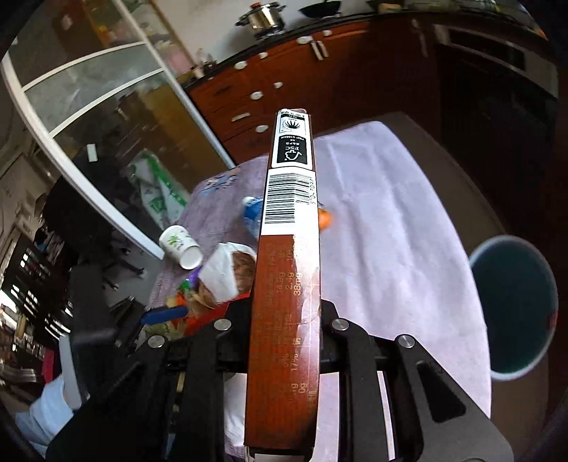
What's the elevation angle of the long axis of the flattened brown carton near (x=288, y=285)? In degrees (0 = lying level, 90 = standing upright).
7°
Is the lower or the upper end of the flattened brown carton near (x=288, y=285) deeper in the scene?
upper
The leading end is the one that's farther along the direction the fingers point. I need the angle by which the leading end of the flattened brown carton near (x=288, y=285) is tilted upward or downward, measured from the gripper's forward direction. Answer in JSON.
{"direction": "up", "degrees": 44}
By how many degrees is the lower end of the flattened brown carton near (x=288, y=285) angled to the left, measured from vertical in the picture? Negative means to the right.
2
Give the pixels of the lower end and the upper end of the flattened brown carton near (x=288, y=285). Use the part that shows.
(x=280, y=457) and (x=291, y=108)
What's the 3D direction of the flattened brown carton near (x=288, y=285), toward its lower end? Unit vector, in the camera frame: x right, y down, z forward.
x=-0.03, y=0.86, z=-0.52
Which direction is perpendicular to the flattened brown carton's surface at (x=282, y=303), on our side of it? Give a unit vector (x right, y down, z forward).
x=0.01, y=-0.52, z=-0.85
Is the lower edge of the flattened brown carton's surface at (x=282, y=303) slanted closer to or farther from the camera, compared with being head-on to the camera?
closer
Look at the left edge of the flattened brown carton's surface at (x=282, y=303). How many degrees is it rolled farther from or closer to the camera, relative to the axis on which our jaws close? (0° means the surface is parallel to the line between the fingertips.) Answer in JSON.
{"direction": "none", "degrees": 0}
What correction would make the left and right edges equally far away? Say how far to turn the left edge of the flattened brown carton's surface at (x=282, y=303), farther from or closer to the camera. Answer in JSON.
{"turn": "farther", "degrees": 1}
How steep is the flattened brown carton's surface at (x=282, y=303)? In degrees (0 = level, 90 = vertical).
25°
